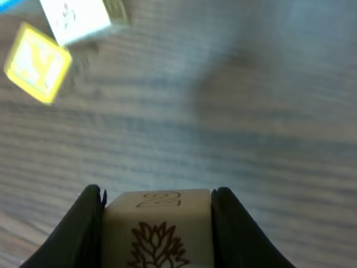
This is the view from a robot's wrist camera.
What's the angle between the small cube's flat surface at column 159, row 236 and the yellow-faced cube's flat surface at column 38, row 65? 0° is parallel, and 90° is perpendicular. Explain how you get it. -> Normal (right, down, forward): (-0.04, 0.05, -1.00)
Other normal: (-0.20, 0.32, -0.92)
Result: 19°.
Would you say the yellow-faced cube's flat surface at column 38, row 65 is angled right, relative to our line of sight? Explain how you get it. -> Normal (right, down, forward): (-0.20, 0.32, -0.92)
Result: No.
